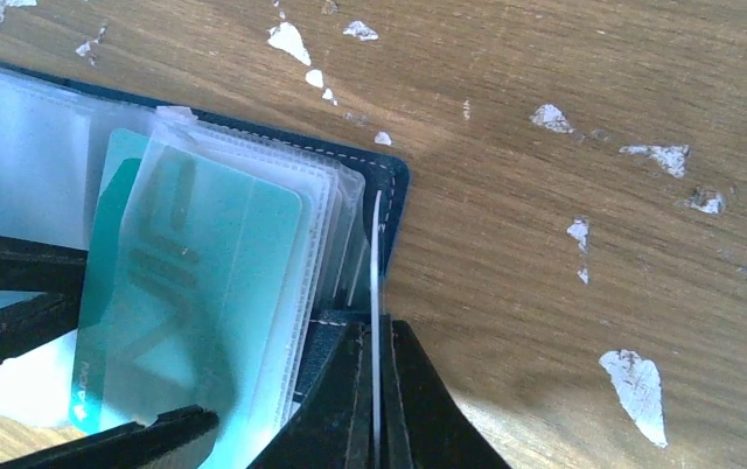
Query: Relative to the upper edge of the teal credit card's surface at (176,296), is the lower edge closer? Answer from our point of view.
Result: No.
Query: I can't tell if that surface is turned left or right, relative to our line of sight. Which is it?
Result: Left.
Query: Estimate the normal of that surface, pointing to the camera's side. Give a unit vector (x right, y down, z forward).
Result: x=-0.31, y=0.16, z=-0.94
